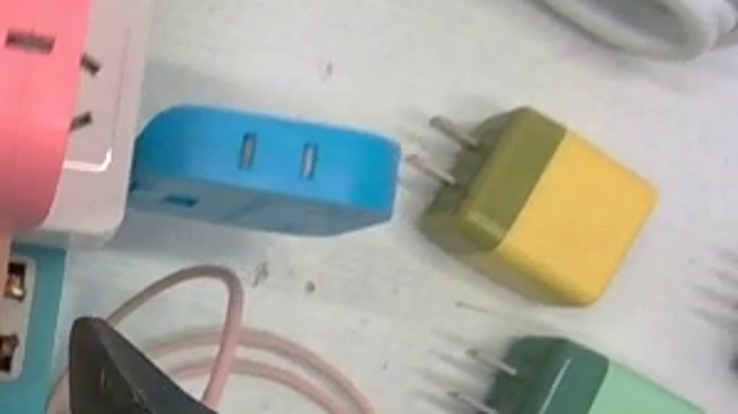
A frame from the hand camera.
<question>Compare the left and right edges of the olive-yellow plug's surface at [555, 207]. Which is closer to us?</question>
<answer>the left edge</answer>
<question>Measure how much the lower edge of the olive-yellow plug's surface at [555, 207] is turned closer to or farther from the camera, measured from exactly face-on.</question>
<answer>closer to the camera by 5°</answer>
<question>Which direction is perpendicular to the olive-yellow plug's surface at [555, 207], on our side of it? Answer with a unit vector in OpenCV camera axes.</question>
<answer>(0.38, -0.07, -0.92)</answer>
